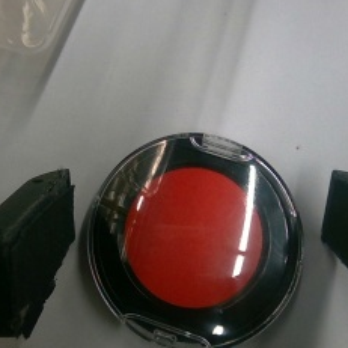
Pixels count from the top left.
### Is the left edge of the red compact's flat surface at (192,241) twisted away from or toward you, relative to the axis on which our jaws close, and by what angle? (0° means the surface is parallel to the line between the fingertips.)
toward me by 1°

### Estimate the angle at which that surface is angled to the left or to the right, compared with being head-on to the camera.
to the right by 4°

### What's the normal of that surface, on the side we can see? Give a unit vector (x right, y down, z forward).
(0.02, -0.24, -0.97)

